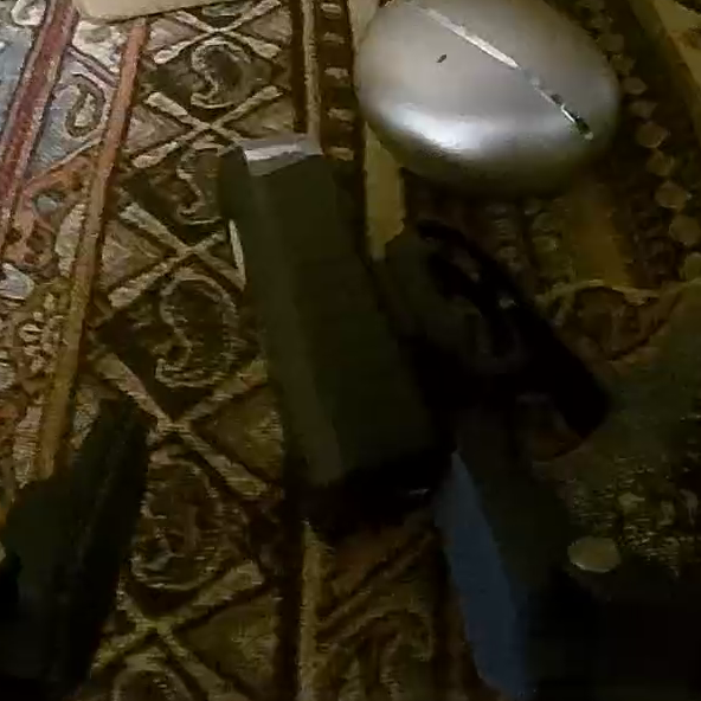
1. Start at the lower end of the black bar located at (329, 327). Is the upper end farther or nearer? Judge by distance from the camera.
Farther
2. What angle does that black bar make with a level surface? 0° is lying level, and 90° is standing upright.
2 deg
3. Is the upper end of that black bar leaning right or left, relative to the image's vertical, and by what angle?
Left by 18 deg
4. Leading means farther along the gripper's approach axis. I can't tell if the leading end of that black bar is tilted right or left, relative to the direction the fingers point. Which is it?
Left
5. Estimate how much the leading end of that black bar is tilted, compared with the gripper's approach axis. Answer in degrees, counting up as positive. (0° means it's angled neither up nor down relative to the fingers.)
36
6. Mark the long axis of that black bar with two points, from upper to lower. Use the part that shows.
(265, 135) and (393, 519)
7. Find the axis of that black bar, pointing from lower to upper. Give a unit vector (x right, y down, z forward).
(-0.29, -0.85, 0.44)
